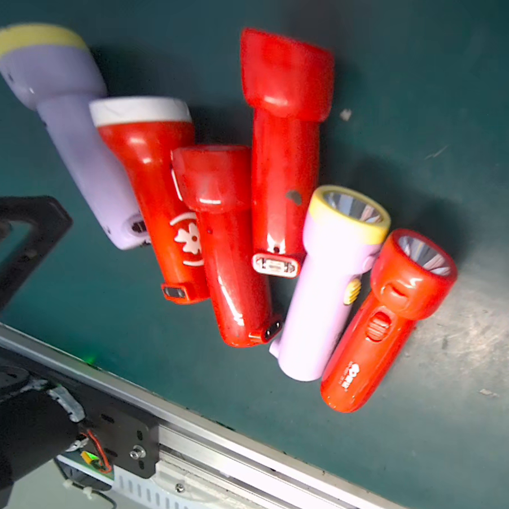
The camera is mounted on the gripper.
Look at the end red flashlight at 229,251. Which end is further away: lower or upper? the lower end
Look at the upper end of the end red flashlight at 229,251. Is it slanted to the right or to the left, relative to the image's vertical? to the left
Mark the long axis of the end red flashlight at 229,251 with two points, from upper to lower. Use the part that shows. 207,145 and 249,346
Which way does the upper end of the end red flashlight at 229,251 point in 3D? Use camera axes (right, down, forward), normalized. [-0.13, -0.95, -0.29]
